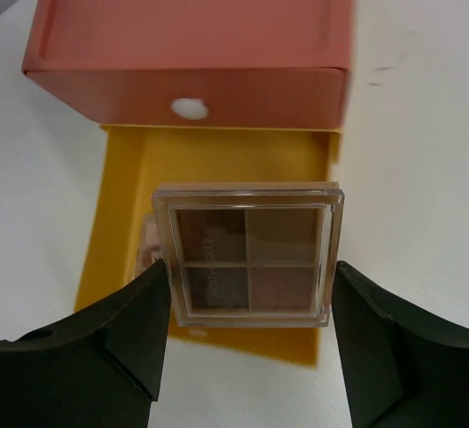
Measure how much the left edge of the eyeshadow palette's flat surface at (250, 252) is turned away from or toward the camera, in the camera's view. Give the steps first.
Normal (right, down, forward): [-0.06, 0.52, -0.85]
Result: away by 1°

